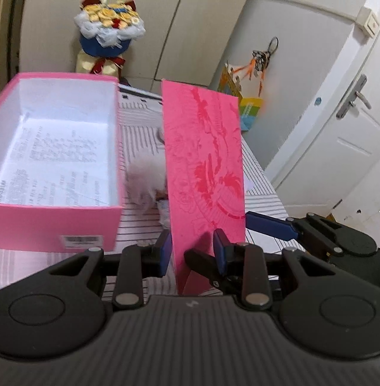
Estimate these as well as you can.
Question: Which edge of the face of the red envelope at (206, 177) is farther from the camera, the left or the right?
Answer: Right

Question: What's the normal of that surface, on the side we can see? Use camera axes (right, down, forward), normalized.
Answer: x=0.59, y=-0.01, z=-0.81

